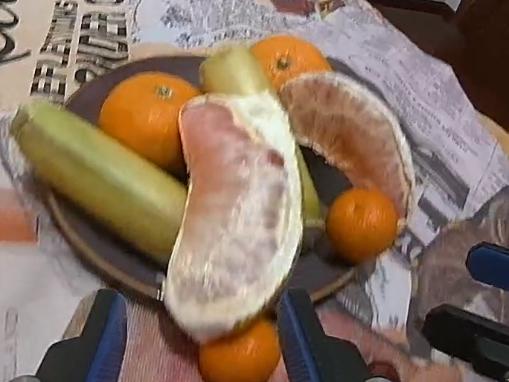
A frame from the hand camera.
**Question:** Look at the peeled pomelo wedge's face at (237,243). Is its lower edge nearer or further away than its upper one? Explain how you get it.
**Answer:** Normal (right, down, forward): x=0.09, y=-0.43, z=-0.90
Result: Nearer

